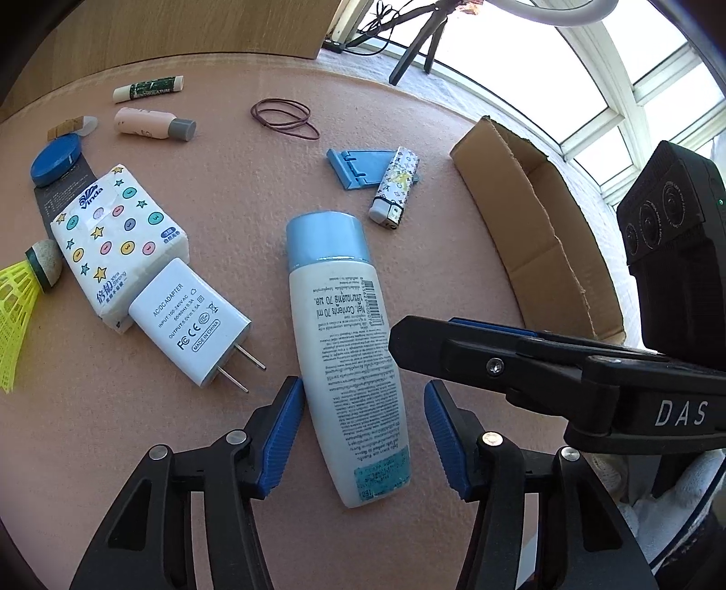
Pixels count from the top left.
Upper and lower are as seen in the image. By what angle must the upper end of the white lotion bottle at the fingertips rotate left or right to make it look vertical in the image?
Turn it 13 degrees right
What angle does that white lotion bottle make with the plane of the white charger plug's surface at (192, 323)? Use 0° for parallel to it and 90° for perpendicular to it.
4 degrees
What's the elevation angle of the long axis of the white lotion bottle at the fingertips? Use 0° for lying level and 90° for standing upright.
4 degrees
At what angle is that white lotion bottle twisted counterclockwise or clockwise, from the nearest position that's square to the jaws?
15 degrees counterclockwise
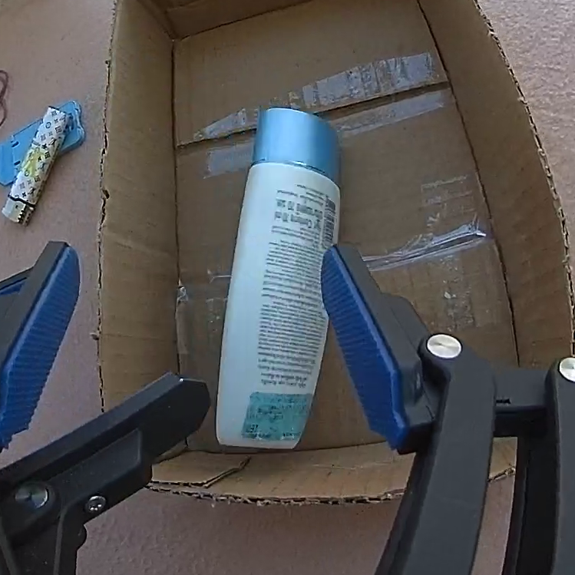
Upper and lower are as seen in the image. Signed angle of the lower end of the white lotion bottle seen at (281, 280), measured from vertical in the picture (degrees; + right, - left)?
-6
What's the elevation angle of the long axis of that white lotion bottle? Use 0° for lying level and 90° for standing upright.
2 degrees
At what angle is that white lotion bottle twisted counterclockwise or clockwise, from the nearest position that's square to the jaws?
10 degrees clockwise
